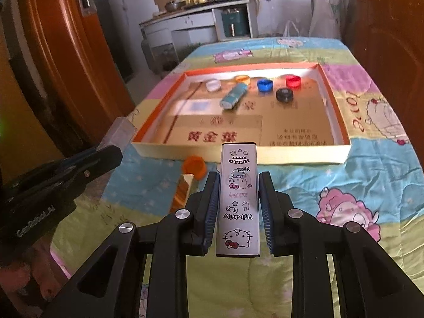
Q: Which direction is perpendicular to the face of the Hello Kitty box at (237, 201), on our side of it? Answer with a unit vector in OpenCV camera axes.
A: [-0.18, -0.52, -0.84]
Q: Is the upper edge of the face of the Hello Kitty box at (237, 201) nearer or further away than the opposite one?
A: Further away.
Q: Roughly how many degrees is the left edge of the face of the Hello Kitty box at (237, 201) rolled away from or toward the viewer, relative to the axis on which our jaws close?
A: Away by 4°.
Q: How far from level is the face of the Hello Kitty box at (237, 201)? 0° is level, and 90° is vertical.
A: 9°.
